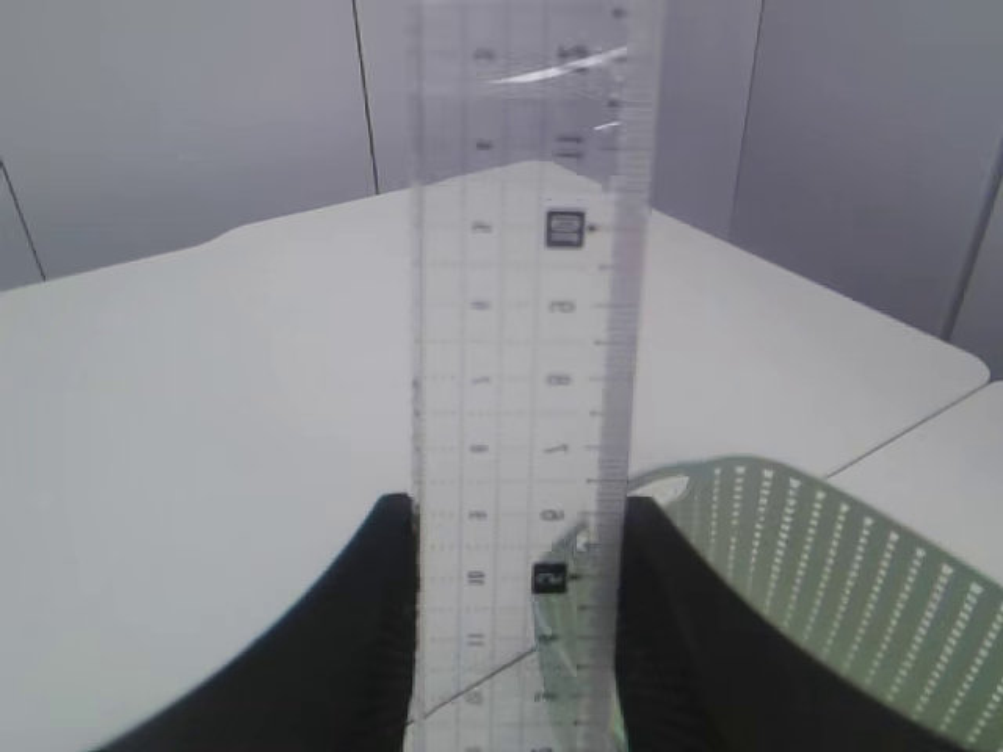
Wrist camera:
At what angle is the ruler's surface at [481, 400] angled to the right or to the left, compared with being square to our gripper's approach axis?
0°
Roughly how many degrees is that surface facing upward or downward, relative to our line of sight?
down by 17°
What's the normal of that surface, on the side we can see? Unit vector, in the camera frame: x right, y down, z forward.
x=-0.01, y=0.26, z=-0.97
